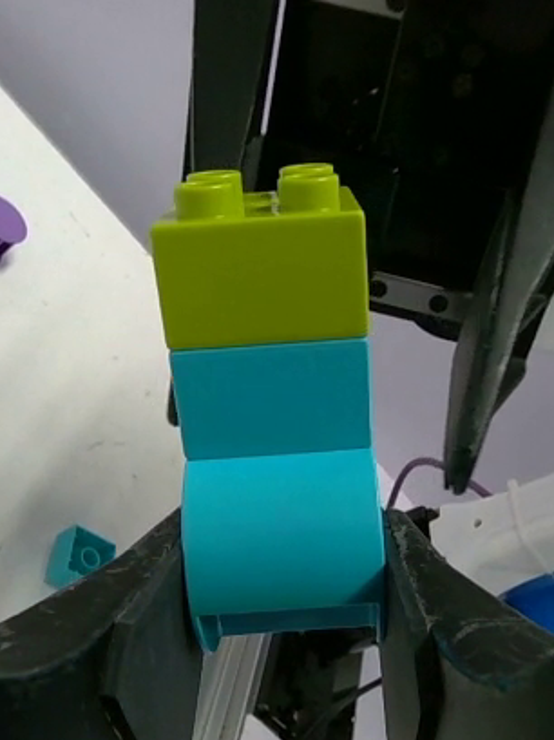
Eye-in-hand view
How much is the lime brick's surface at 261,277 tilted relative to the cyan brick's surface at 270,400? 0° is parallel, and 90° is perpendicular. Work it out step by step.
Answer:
Normal (right, down, forward): (-0.03, 0.36, -0.93)
Other normal: (-0.03, 0.37, -0.93)
Result: 1 degree
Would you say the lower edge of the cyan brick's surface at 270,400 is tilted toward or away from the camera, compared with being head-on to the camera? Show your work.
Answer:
Normal (right, down, forward): (-0.03, 0.37, -0.93)
Result: away from the camera
